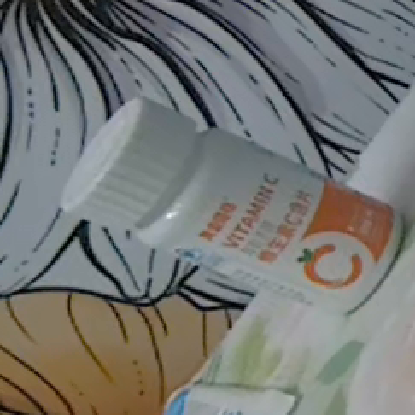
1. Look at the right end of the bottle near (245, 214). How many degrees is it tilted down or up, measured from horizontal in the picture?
21 deg down.
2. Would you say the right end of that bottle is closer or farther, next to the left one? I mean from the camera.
Farther.
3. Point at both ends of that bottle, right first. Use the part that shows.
(387, 269) and (82, 151)
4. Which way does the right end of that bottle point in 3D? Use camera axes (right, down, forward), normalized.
[0.89, 0.44, 0.13]
